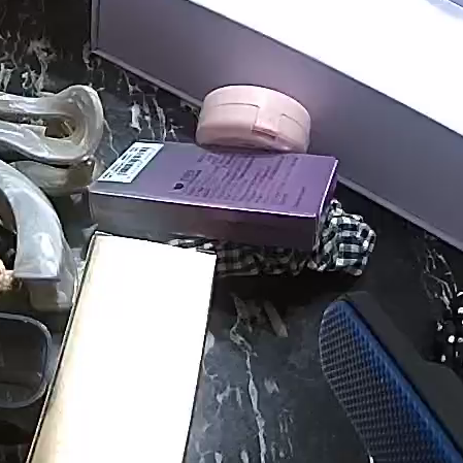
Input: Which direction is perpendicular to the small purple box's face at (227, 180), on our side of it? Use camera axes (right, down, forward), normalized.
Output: (-0.02, -0.85, -0.53)
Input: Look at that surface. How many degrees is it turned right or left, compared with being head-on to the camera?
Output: Left by 5°.
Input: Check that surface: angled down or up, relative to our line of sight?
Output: Up.
